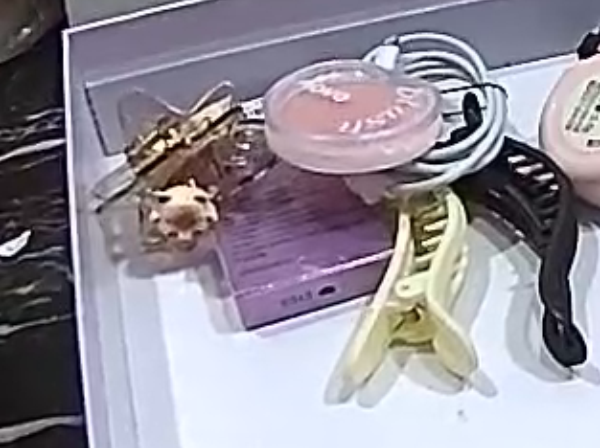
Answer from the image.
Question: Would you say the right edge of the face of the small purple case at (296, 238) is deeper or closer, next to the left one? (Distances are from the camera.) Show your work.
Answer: Normal (right, down, forward): (-0.11, -0.69, -0.71)
Result: Closer.

